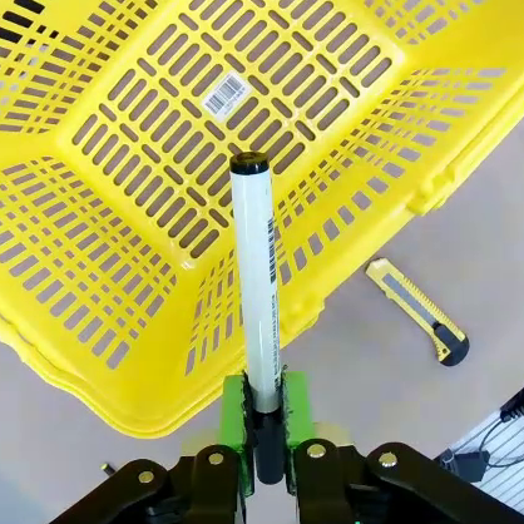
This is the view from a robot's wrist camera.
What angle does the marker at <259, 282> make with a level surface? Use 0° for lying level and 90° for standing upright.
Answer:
14°
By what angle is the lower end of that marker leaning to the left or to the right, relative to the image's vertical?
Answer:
to the right by 3°
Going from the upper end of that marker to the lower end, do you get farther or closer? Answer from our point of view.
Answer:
farther
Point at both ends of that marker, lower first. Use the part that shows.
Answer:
<266, 413> and <252, 151>
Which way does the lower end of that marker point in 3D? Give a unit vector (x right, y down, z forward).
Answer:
[0.04, 0.85, 0.52]
